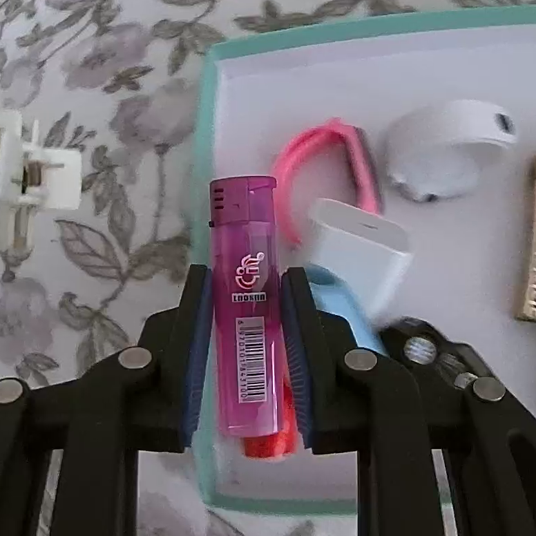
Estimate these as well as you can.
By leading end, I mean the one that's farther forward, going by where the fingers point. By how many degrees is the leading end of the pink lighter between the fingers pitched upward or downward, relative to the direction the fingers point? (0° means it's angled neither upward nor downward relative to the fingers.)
57° up.
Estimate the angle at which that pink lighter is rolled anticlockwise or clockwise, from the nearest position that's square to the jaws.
4° anticlockwise.
